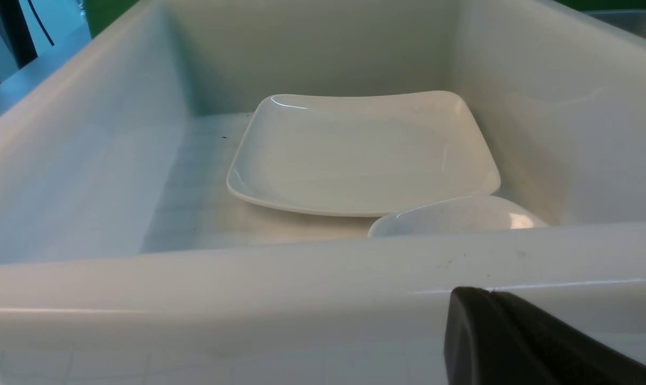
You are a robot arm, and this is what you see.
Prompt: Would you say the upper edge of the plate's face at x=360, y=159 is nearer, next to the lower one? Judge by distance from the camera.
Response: no

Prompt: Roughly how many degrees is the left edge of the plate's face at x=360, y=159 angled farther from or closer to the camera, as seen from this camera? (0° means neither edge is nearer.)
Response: 0°

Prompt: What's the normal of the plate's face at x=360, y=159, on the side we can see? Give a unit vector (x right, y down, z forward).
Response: [-0.04, -0.82, -0.57]

